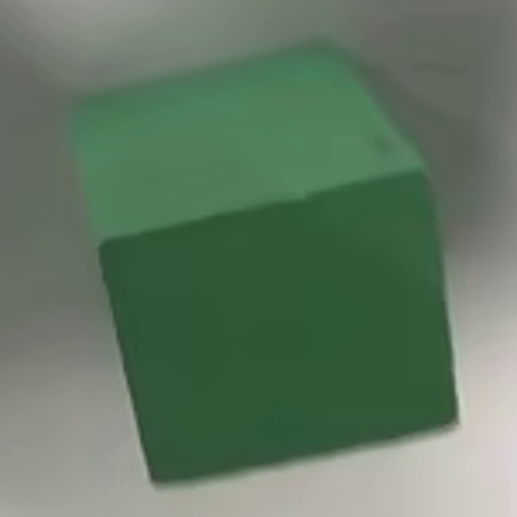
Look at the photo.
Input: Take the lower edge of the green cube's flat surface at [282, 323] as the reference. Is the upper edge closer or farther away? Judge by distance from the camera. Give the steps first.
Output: Normal (right, down, forward): x=0.23, y=0.44, z=-0.87
Result: Closer
